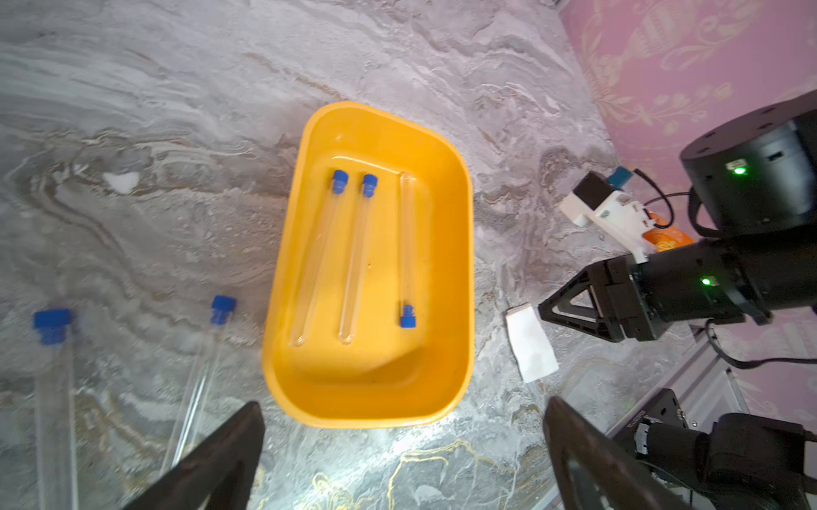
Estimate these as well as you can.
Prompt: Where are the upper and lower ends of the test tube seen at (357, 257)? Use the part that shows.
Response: (368, 173) and (347, 343)

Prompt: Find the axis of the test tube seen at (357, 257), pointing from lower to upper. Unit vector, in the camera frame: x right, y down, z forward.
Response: [0.08, -0.95, 0.29]

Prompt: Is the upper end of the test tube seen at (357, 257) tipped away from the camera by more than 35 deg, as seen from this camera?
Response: No

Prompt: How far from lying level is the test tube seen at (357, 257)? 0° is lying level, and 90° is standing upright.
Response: 0 deg

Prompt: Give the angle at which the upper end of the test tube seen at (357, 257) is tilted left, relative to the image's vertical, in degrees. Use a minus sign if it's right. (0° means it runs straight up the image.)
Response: -7

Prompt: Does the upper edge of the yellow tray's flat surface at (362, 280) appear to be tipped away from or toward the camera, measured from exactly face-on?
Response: Away from the camera

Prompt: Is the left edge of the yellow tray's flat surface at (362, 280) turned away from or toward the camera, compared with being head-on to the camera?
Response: Toward the camera

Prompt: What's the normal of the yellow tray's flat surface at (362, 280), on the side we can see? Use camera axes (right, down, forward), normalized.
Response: [0.44, -0.24, -0.87]

